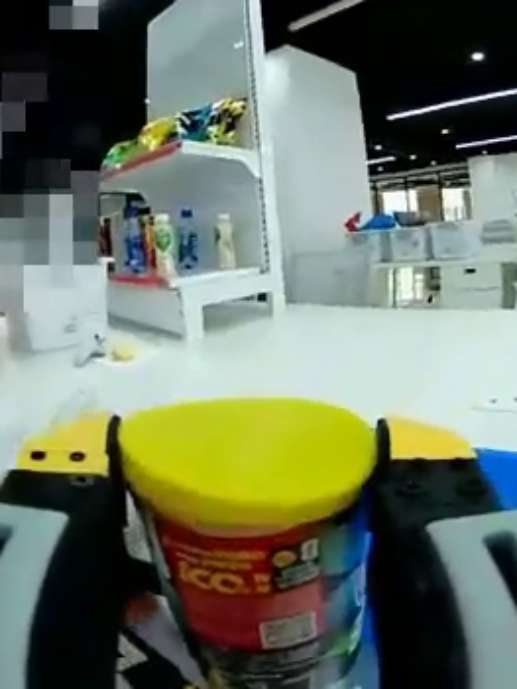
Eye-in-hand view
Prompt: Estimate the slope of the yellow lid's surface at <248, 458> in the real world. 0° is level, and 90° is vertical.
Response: 10°

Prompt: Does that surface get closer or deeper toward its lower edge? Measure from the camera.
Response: closer

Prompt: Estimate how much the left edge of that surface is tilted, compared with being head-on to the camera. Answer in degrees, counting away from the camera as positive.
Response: -6

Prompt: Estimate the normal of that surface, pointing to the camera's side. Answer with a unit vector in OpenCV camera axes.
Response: (0.07, -0.93, -0.35)

